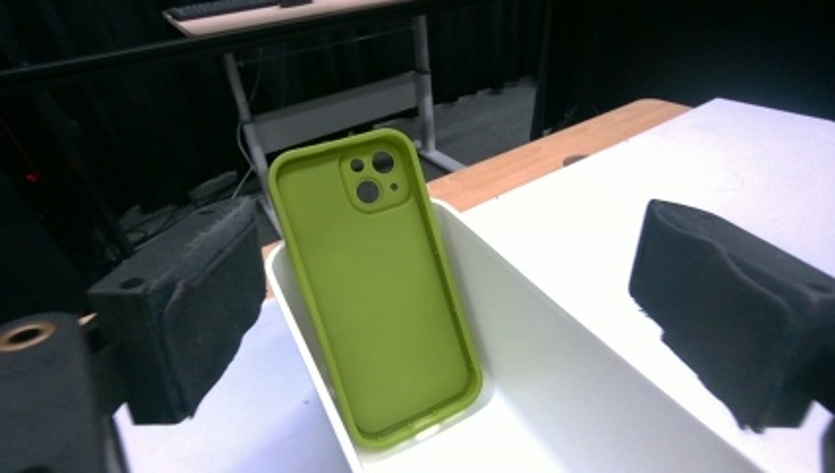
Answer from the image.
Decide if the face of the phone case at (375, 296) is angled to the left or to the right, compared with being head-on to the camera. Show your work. Normal (right, down, forward): [0.29, -0.02, -0.96]
Result: Right.
